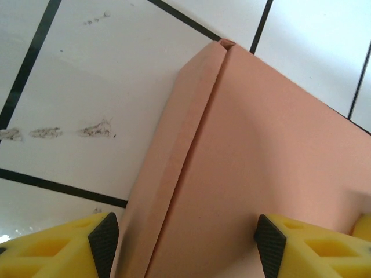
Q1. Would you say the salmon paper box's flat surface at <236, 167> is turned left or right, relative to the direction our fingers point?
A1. Right

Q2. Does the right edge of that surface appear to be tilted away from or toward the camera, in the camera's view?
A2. Away

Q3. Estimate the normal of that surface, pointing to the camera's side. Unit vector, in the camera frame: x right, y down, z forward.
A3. x=0.38, y=0.05, z=-0.92

